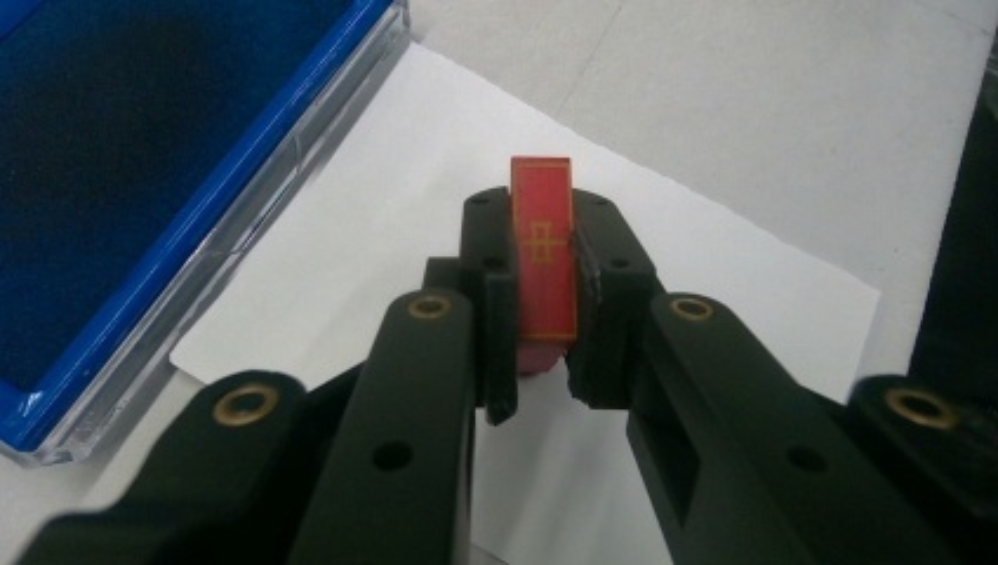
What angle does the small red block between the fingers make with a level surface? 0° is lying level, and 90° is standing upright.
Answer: 3°
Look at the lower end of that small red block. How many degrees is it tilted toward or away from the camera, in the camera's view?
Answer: 17° toward
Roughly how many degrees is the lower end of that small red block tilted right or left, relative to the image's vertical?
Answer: 2° right
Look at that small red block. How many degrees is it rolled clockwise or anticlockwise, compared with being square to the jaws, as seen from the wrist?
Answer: 1° anticlockwise
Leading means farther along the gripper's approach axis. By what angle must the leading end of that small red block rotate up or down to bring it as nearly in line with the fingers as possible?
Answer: Turn it 58° down
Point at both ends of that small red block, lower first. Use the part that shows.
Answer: (549, 375) and (541, 155)
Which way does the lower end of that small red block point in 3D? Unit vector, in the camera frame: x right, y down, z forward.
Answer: [0.01, 0.97, -0.25]
